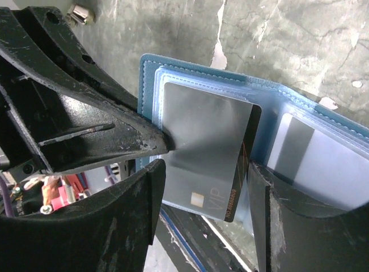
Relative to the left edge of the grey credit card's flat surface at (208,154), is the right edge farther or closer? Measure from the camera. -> Closer
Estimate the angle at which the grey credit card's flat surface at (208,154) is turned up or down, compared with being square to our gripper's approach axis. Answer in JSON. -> {"direction": "up", "degrees": 28}
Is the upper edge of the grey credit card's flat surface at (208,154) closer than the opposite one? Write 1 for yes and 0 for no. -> 1
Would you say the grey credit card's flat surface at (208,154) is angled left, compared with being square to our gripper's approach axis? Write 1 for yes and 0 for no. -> 1
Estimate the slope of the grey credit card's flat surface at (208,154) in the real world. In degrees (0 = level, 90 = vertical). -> 32 degrees
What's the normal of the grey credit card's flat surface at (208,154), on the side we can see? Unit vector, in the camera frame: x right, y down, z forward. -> [-0.43, 0.36, -0.83]
